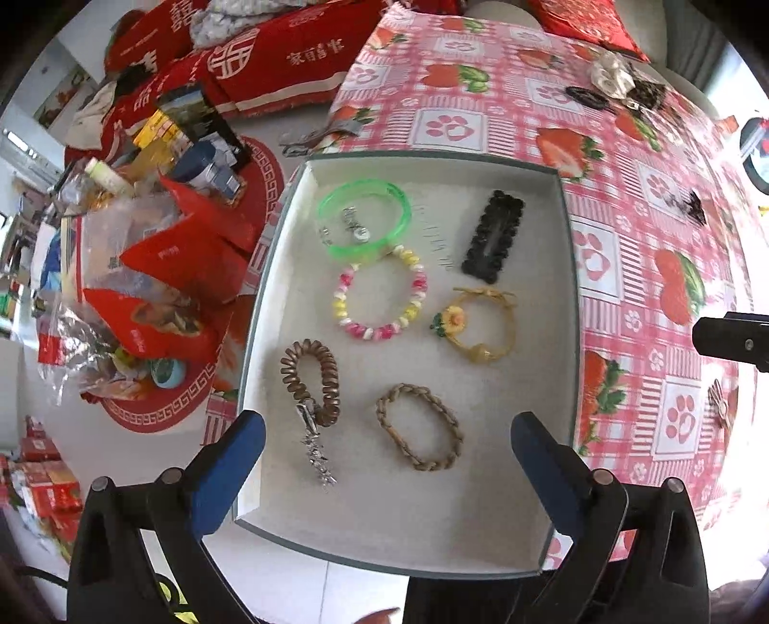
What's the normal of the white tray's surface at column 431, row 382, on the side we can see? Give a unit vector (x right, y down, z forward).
[-0.15, -0.27, -0.95]

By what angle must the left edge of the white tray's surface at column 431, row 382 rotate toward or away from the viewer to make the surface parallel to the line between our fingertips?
turn it toward the viewer by 9 degrees

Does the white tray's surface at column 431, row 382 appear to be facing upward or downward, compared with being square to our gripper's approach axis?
up

